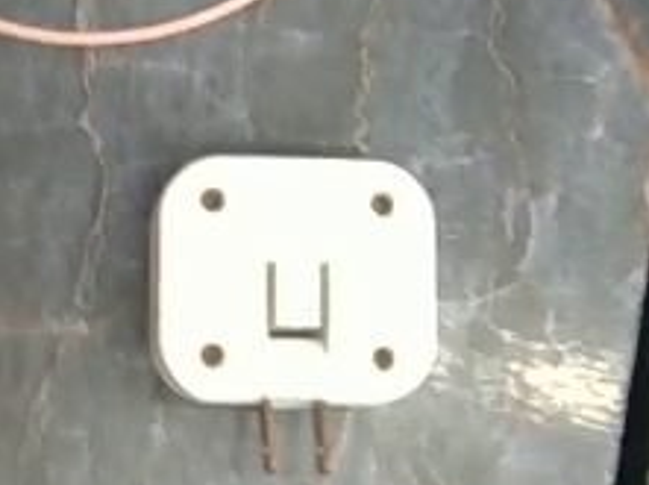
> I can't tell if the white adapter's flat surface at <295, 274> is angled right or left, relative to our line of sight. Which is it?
Right.
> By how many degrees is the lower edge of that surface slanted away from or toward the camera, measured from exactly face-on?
7 degrees toward the camera.
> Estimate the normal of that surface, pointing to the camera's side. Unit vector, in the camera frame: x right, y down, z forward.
x=0.28, y=-0.15, z=-0.95
